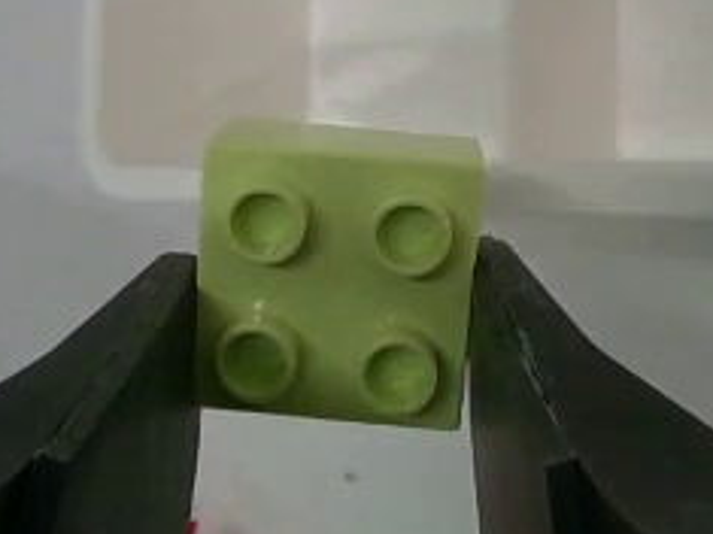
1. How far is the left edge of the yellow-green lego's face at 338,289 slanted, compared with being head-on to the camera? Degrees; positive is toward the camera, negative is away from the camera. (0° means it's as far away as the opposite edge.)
-3
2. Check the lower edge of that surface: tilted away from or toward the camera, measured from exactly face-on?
away
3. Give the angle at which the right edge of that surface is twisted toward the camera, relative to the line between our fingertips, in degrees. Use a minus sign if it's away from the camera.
1
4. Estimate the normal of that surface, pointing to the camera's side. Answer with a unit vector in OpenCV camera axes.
(-0.04, 0.20, -0.98)
